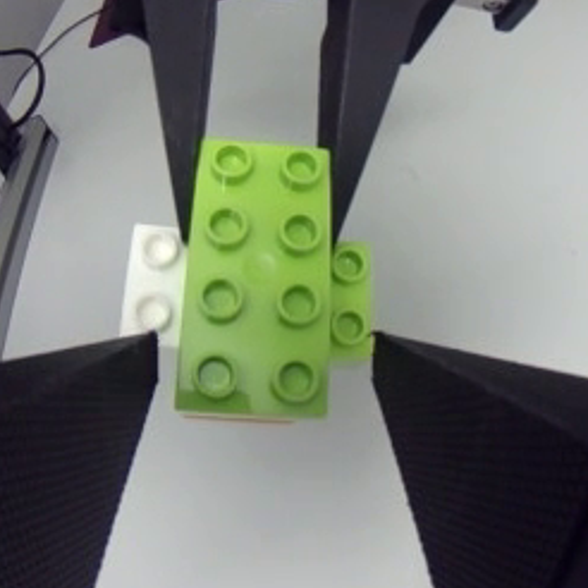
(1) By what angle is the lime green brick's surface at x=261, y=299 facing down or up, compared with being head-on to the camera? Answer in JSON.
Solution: {"direction": "up", "degrees": 14}
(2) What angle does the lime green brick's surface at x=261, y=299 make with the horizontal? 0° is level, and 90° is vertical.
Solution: 29°.
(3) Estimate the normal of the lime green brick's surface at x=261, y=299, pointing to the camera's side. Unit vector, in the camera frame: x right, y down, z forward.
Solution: x=0.14, y=-0.25, z=-0.96
